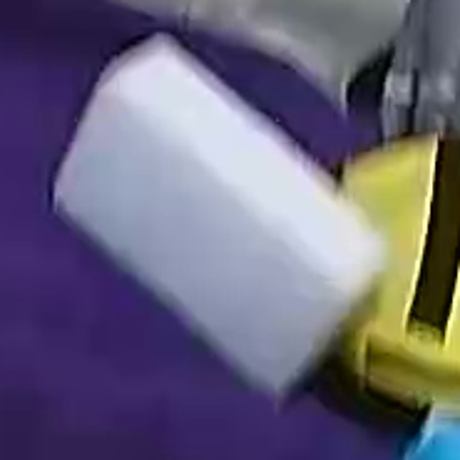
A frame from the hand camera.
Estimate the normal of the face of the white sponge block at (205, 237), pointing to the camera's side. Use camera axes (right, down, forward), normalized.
x=-0.47, y=0.35, z=-0.81

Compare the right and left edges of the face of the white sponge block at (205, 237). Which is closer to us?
Right

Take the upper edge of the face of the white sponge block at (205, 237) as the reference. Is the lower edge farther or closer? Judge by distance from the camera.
Farther

